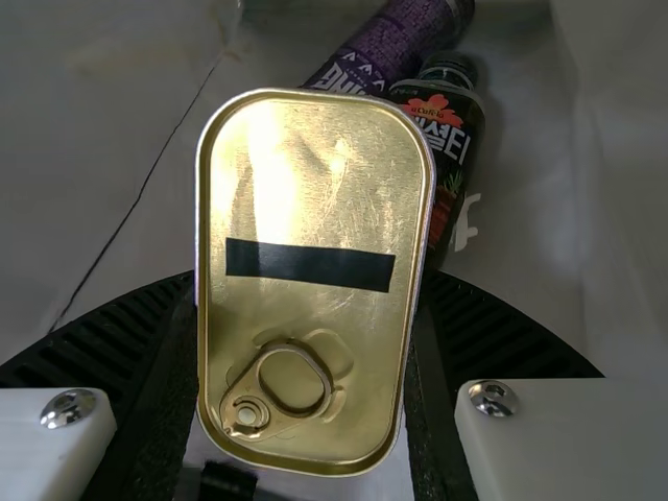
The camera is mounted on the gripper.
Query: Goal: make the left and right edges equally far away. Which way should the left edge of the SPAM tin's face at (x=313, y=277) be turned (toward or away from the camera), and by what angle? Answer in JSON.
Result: {"turn": "toward", "degrees": 7}
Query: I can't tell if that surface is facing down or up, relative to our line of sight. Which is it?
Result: down
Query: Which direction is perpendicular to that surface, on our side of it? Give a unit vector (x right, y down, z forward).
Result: [-0.07, 0.15, -0.99]
